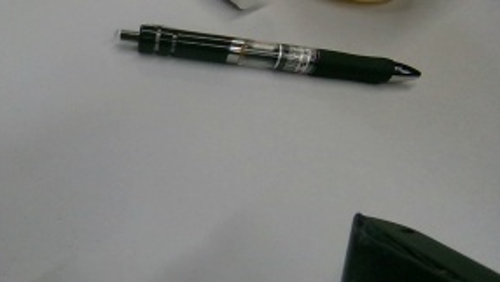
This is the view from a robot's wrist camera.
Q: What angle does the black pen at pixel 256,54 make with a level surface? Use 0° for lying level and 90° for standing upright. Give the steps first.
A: Ends: right 419,77; left 117,35
Axis, left to right (right, down, forward): (0.94, 0.15, 0.30)
Up: (0.32, -0.65, -0.69)
Result: 0°
